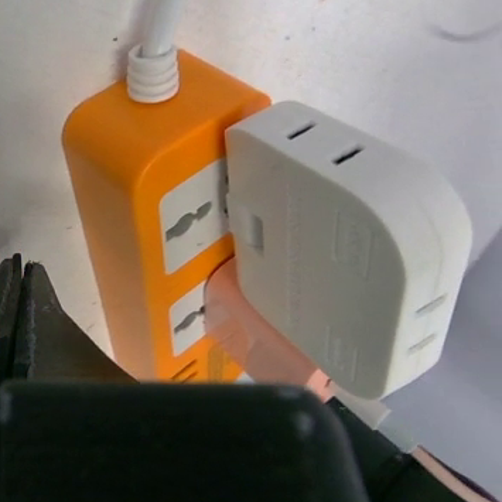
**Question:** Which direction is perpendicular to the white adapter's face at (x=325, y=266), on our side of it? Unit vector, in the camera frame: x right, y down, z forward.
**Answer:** x=-0.76, y=0.45, z=-0.47

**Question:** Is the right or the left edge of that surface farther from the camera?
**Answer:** The left edge

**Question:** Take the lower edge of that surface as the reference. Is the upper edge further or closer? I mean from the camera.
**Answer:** Closer

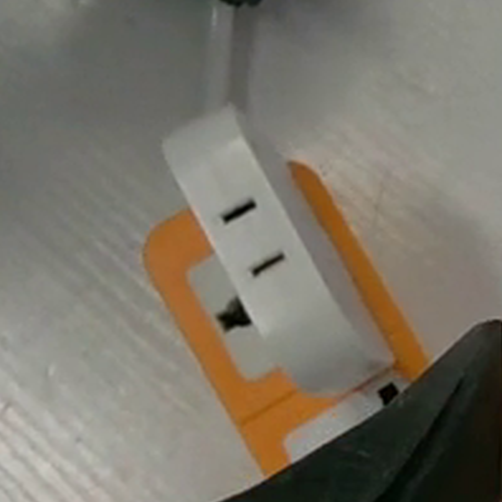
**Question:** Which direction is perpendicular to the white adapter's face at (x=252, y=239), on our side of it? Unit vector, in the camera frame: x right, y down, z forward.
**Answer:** x=-0.29, y=-0.20, z=-0.94

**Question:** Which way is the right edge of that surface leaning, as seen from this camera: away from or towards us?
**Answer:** Towards us

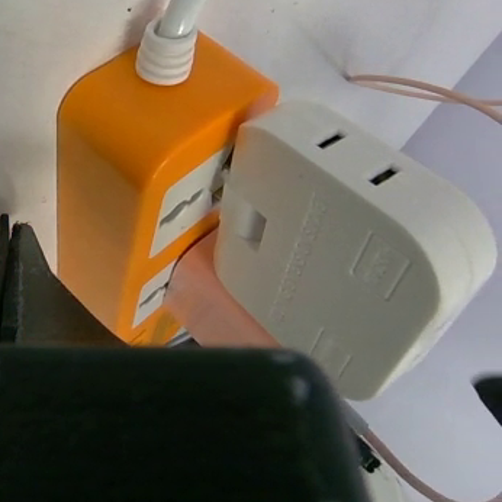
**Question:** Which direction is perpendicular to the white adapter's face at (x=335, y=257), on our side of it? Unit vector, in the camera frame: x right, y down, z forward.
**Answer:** x=-0.70, y=0.45, z=-0.55

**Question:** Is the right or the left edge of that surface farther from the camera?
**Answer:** The left edge

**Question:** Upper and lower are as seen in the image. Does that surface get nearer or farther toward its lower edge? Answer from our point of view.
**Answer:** Farther

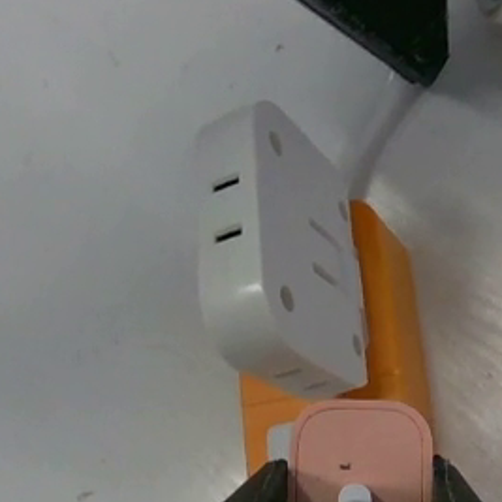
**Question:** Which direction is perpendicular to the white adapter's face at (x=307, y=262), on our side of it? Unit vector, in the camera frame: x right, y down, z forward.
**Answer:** x=0.79, y=-0.34, z=-0.52

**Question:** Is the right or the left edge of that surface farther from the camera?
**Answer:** The right edge

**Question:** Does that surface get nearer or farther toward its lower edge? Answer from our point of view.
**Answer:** Nearer

